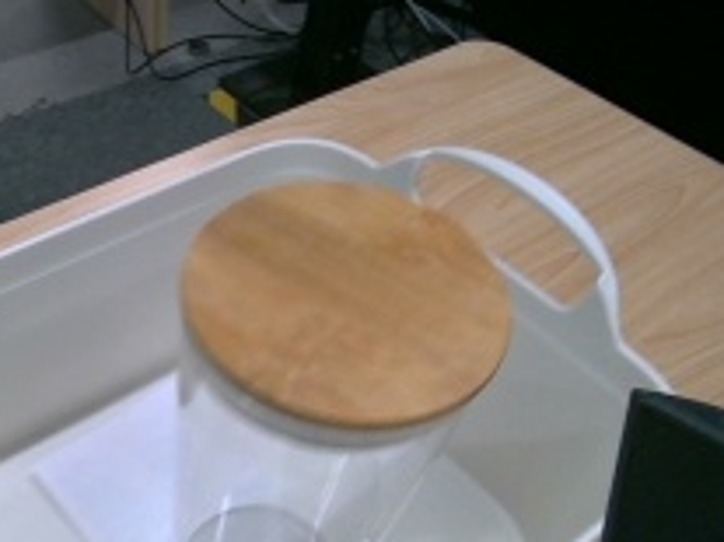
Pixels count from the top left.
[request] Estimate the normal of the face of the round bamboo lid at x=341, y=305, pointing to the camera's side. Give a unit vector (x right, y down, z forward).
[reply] x=0.21, y=-0.71, z=-0.67
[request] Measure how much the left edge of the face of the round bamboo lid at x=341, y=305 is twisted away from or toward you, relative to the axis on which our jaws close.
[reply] toward by 1 degree
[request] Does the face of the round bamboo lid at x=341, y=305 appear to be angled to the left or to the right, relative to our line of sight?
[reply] right
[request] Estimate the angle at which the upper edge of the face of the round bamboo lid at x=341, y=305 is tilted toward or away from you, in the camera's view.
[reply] away by 44 degrees
